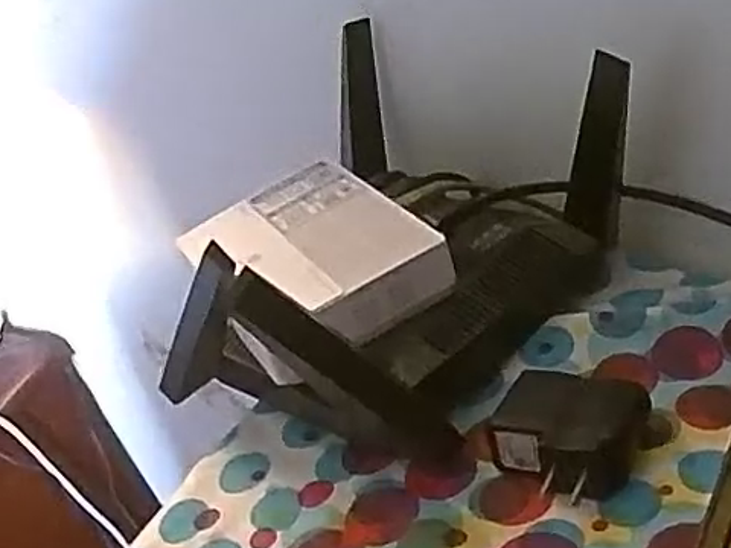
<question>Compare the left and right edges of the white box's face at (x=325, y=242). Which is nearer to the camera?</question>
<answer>The right edge</answer>
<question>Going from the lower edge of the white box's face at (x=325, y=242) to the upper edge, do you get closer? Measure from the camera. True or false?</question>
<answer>False</answer>
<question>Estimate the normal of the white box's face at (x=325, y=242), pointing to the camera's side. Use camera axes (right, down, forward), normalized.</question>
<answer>[-0.28, -0.80, -0.52]</answer>
